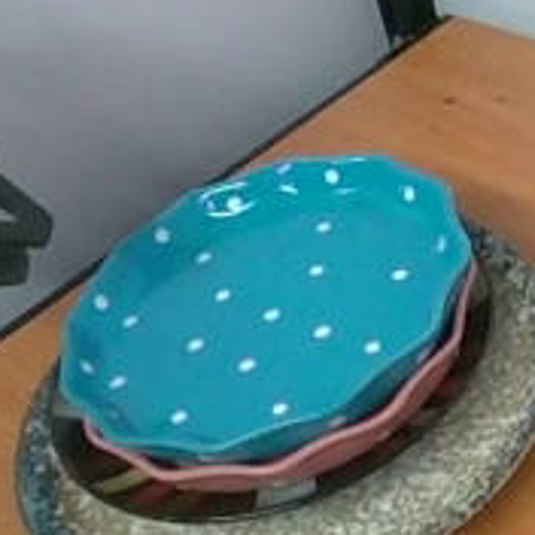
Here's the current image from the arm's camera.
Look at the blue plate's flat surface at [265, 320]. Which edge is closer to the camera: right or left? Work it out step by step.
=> Normal (right, down, forward): x=-0.36, y=-0.74, z=-0.56
Result: right
